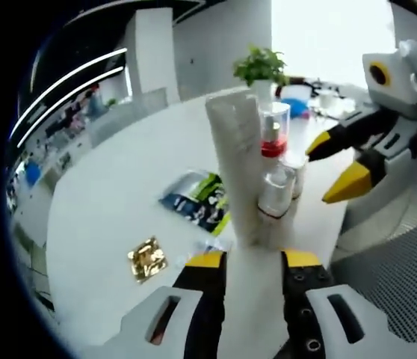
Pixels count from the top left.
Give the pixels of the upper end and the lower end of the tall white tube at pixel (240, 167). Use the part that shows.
(234, 90) and (247, 245)
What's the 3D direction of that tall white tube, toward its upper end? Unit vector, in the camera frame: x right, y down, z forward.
x=-0.19, y=-0.80, z=-0.56
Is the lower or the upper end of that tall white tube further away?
lower
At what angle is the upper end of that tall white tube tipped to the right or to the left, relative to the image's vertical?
left by 5 deg
